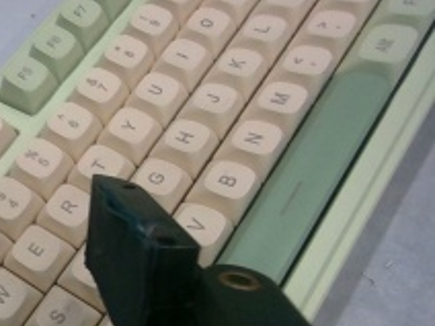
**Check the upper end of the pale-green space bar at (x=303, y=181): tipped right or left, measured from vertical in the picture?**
right

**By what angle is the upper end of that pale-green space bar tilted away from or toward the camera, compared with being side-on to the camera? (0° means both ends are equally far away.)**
40 degrees away from the camera

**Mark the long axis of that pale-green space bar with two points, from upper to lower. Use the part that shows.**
(x=371, y=71) and (x=246, y=274)

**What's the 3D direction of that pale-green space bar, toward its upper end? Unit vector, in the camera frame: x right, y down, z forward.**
[0.42, -0.69, 0.58]

